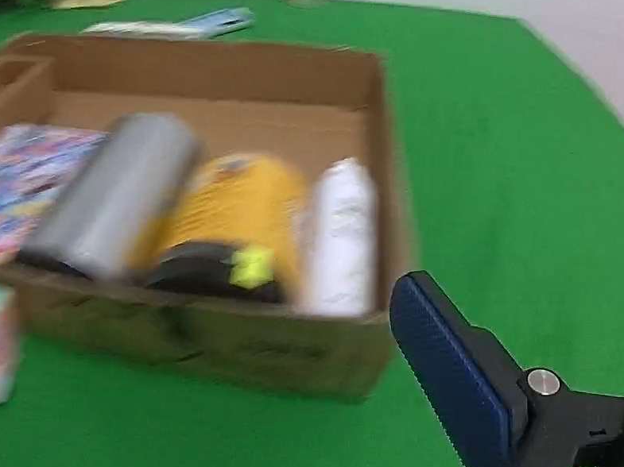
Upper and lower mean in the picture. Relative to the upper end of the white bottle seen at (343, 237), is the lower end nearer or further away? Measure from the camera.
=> Nearer
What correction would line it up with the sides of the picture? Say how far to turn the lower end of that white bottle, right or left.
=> Turn it right by 3°
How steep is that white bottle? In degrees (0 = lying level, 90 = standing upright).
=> 1°
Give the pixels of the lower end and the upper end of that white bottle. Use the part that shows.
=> (337, 317) and (346, 157)
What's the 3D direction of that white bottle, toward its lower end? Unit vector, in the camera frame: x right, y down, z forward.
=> x=-0.08, y=0.65, z=-0.76
